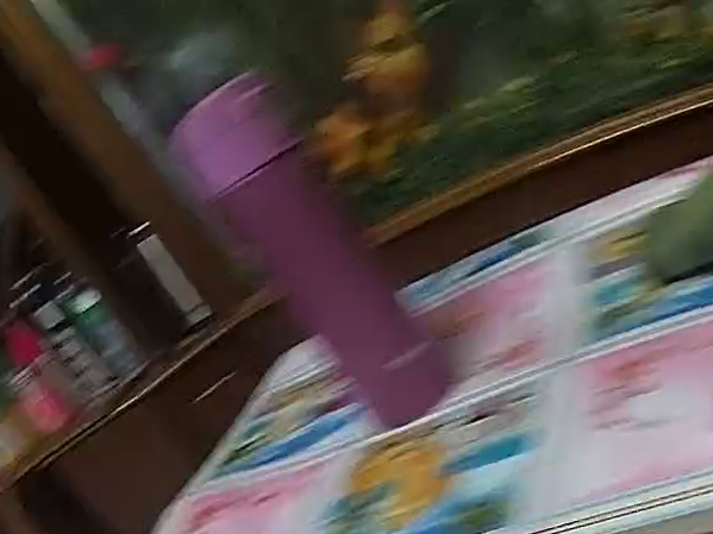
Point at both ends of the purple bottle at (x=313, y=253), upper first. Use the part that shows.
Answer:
(x=203, y=98) and (x=421, y=413)
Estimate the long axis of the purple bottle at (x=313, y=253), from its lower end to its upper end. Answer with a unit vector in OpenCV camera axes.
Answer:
x=-0.53, y=-0.83, z=-0.19
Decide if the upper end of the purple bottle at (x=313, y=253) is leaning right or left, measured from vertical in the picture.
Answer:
Left.
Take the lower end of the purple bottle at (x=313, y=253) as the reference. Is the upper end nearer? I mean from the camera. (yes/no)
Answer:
Yes.
